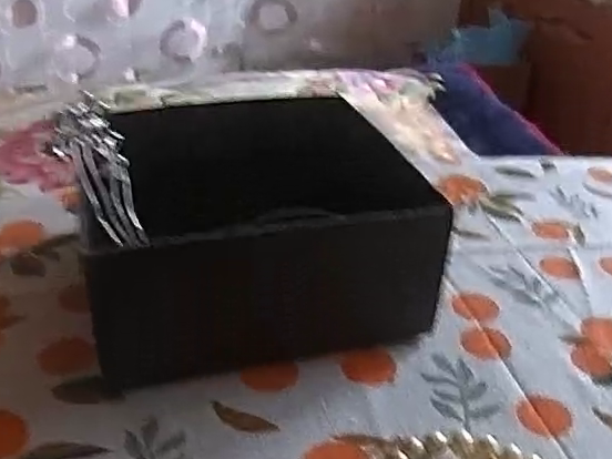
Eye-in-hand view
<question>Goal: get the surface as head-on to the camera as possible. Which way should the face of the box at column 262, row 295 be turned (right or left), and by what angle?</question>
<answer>Turn it left by 18°</answer>
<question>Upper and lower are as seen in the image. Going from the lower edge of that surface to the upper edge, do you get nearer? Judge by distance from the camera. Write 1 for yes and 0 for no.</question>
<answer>1</answer>
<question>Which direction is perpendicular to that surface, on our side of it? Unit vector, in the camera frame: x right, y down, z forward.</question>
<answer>[0.29, 0.50, -0.82]</answer>
